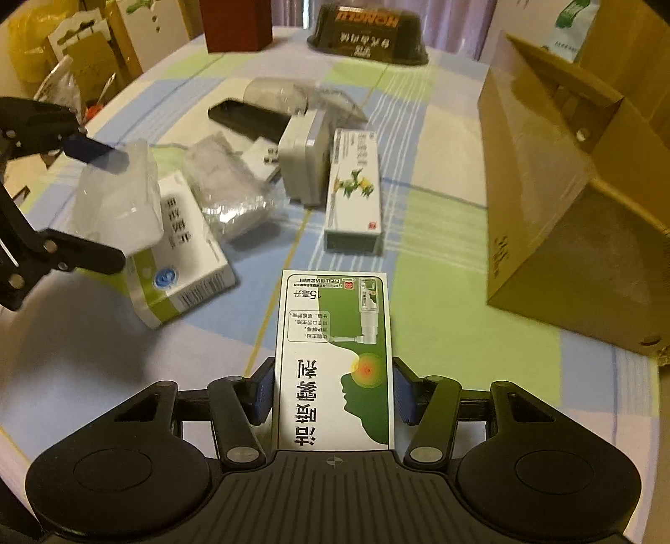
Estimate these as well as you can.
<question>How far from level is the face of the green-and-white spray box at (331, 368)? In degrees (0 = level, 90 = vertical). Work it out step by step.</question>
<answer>Normal (right, down, forward): [0.03, -0.50, -0.87]
Up: [0.05, -0.50, -0.86]
Result: 1 degree</answer>
